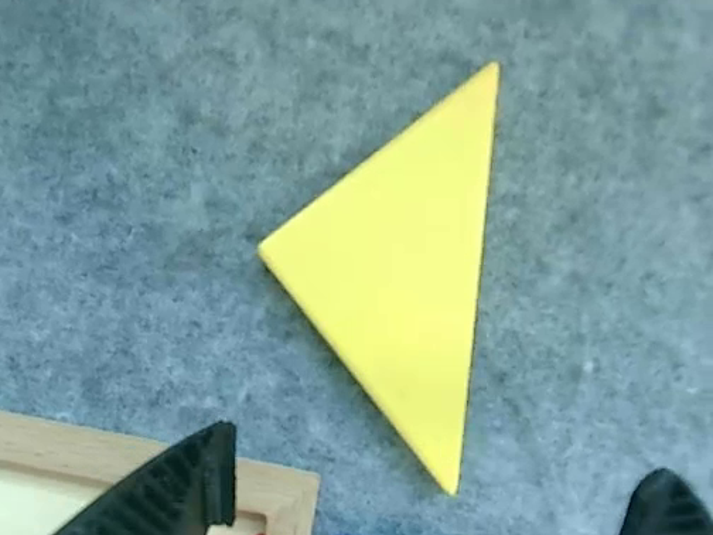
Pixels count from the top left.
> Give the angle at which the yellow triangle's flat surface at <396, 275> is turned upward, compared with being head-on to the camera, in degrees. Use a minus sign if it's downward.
10
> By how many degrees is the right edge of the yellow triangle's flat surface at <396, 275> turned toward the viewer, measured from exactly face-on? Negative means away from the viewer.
-6
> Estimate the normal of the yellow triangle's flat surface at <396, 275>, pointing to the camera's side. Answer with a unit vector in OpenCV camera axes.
x=0.04, y=-0.19, z=-0.98
